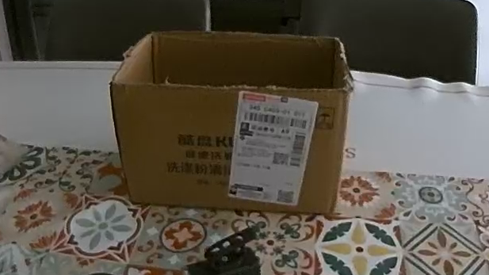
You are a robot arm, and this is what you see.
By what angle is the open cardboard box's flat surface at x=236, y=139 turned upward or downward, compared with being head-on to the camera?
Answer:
33 deg down
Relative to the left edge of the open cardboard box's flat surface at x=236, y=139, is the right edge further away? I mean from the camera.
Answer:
No
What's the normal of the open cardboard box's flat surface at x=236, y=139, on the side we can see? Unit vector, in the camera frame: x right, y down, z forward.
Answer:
[-0.13, 0.54, -0.83]
